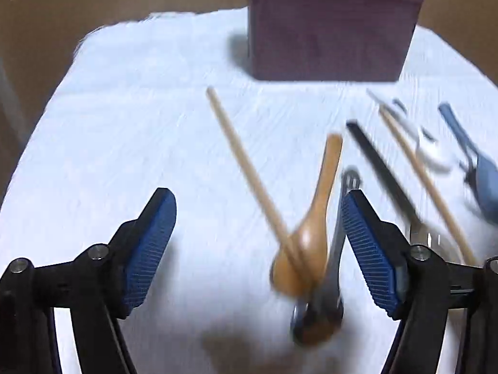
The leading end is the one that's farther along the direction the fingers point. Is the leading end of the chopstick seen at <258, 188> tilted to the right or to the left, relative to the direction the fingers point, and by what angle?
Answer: Left by 24°
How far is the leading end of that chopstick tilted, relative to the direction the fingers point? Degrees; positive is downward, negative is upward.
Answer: -23
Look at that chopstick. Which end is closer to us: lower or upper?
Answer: Lower
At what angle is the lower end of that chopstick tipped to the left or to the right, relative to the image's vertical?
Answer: Right by 28°
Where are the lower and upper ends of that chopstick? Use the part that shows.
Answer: <311, 286> and <207, 87>
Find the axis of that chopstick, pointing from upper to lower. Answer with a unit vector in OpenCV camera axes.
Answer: [0.36, 0.74, -0.57]
